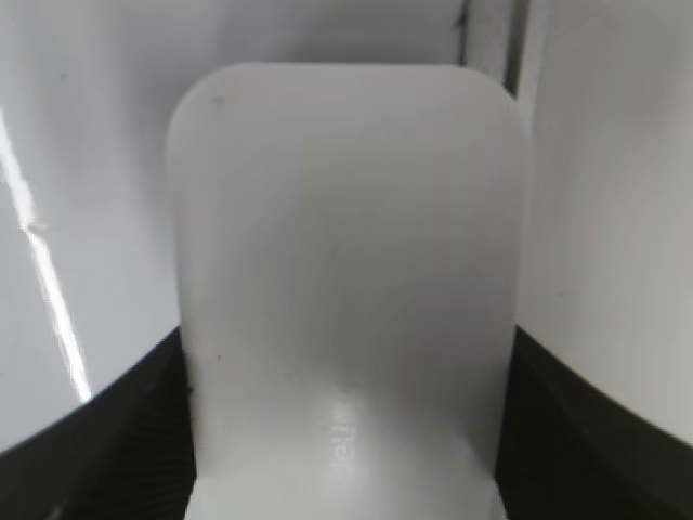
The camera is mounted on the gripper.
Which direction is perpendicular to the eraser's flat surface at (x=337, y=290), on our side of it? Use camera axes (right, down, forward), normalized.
(0.02, 0.32, -0.95)
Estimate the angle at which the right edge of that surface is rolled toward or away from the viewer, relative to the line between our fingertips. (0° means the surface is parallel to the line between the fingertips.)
0°
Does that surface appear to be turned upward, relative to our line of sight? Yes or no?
no
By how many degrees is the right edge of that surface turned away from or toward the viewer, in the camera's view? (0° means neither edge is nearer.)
0°
